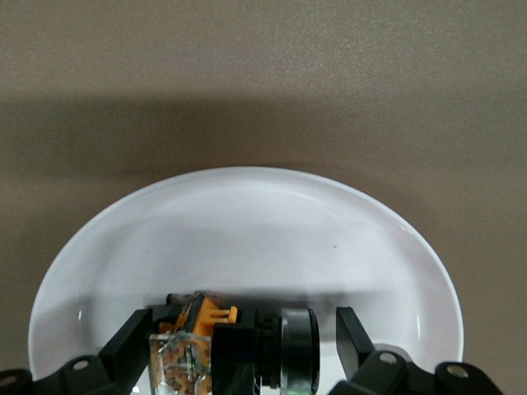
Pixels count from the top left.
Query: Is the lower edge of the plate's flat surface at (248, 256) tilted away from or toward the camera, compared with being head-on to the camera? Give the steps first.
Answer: Normal (right, down, forward): x=0.03, y=0.34, z=-0.94
Result: away from the camera
